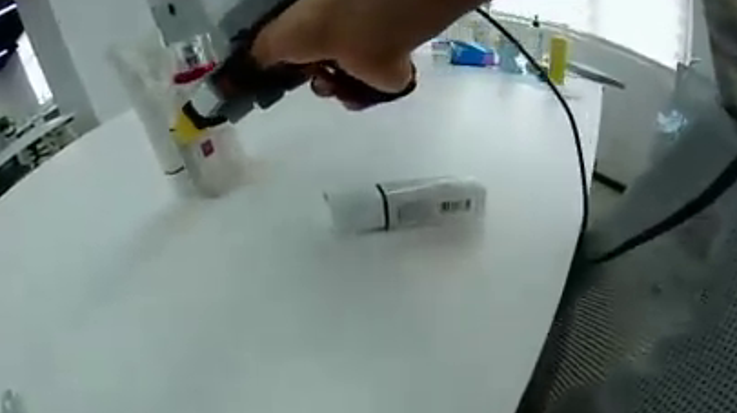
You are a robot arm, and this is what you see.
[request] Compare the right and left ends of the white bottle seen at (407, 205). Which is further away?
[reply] Right
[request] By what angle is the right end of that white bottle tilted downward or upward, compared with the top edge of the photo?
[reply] Up by 7°
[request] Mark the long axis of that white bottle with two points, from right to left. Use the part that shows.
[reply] (486, 197) and (329, 217)
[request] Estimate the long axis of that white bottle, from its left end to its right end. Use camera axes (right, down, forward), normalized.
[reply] [0.97, -0.18, 0.15]
